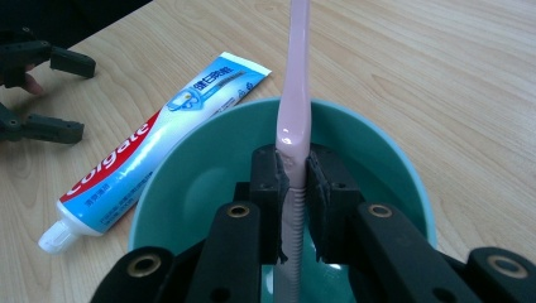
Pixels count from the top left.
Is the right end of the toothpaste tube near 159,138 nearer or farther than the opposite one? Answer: Farther
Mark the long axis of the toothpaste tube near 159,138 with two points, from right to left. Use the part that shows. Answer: 252,48 and 43,249
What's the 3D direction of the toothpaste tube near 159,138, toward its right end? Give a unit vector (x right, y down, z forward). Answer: x=0.55, y=-0.72, z=0.42
